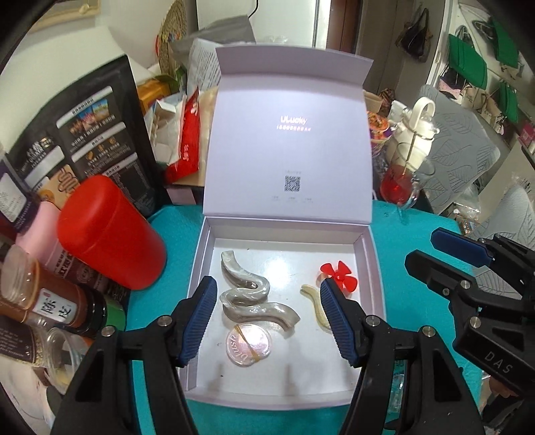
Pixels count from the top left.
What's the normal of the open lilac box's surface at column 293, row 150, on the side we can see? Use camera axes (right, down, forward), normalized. (-0.01, -0.01, -1.00)
